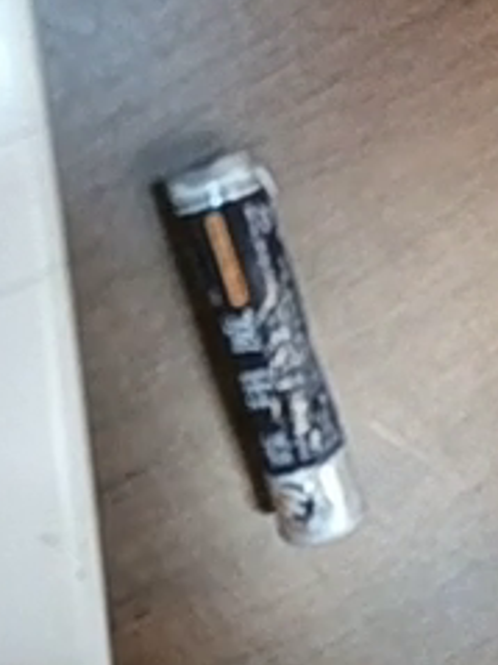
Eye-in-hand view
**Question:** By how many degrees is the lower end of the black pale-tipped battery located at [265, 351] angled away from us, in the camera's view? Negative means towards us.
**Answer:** 16

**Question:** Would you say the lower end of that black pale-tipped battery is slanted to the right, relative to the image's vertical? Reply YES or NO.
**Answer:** YES

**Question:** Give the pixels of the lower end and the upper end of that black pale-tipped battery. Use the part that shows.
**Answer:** [321, 544] and [201, 160]

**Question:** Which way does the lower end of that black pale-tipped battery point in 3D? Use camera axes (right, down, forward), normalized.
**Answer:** (0.30, 0.92, 0.24)

